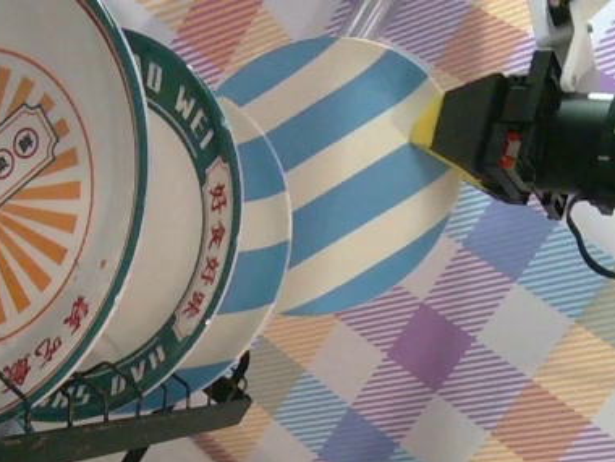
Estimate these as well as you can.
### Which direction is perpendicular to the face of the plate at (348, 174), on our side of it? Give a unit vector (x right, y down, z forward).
x=-0.27, y=-0.35, z=-0.90

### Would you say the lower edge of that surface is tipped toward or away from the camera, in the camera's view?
Toward the camera

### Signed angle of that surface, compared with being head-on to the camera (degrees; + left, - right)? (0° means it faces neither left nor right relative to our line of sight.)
13

